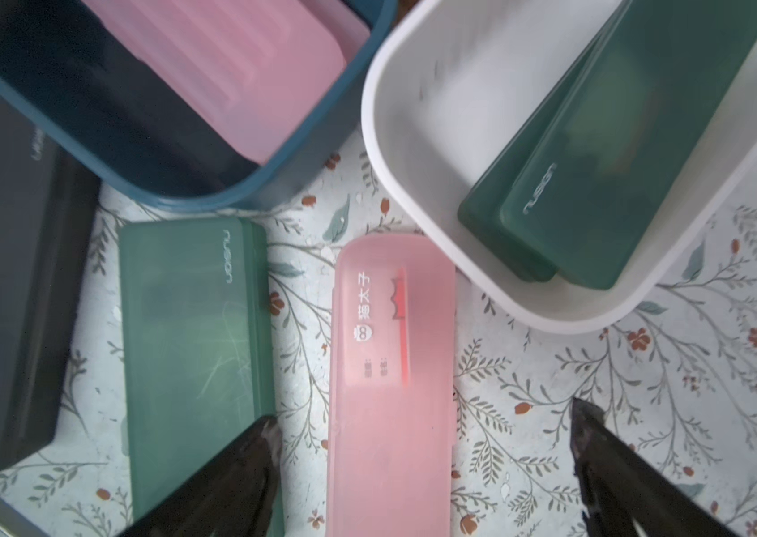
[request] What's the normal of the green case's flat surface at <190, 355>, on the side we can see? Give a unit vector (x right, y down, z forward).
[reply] (-0.07, 0.00, -1.00)
